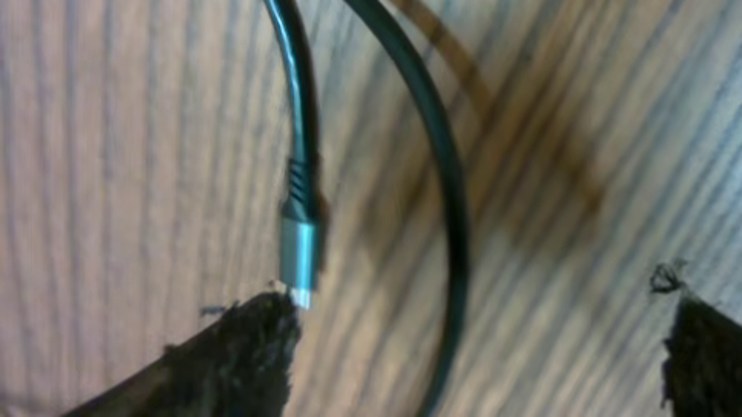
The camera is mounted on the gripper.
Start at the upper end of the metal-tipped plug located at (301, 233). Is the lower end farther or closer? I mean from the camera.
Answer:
farther
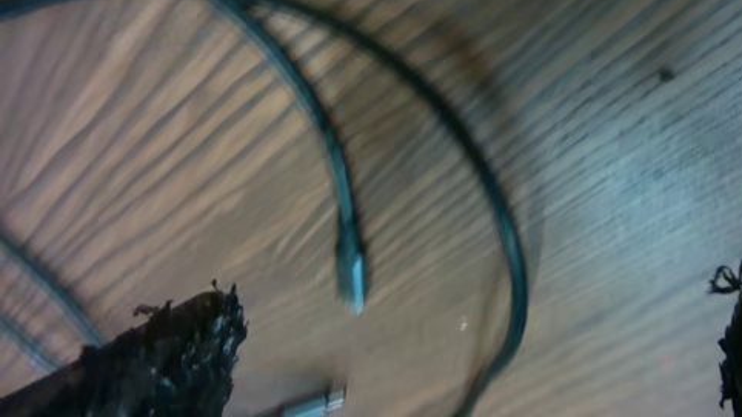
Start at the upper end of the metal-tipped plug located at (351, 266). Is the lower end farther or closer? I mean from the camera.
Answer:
farther
